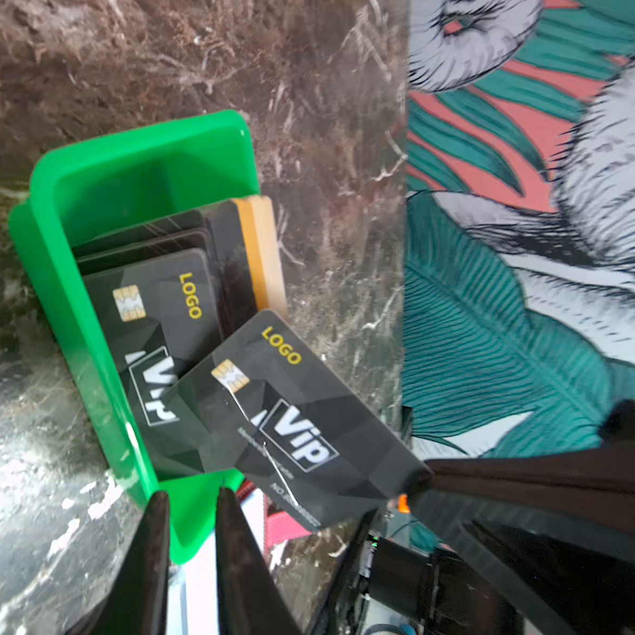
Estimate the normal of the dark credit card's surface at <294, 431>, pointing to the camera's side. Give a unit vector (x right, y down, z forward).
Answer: (0.12, 0.43, -0.89)
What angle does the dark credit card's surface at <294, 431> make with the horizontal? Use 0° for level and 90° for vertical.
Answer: 62°
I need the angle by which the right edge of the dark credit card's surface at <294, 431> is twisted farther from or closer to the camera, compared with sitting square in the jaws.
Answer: closer by 12°
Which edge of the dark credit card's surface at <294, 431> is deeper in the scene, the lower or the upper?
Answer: lower
